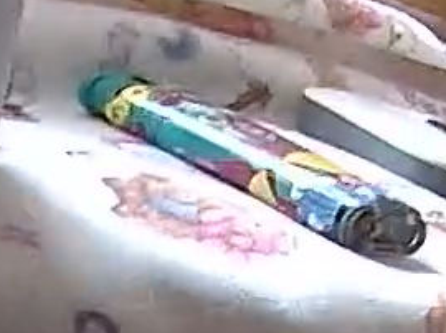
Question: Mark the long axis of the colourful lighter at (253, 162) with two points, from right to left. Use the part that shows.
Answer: (419, 252) and (81, 86)

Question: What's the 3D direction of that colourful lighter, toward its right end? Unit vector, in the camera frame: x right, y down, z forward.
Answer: (0.67, 0.33, -0.67)

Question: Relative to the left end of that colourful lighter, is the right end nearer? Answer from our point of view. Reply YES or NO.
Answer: YES

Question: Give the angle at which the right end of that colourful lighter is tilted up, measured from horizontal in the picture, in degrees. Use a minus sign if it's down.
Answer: -26

